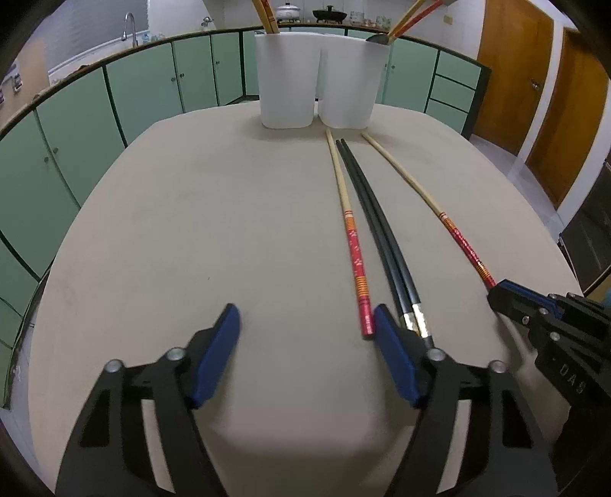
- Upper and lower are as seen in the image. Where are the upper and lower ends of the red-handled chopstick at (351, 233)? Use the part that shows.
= (327, 129) and (369, 339)
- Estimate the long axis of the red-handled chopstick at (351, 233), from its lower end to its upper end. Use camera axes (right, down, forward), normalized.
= x=-0.02, y=-0.78, z=0.62
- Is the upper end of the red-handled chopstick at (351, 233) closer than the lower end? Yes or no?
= no
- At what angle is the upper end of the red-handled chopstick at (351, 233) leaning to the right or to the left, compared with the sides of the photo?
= left by 11°
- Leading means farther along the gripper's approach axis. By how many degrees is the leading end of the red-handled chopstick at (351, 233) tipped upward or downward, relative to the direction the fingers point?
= up by 37°
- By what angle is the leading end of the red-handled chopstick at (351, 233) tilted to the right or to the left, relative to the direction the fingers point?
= left by 2°
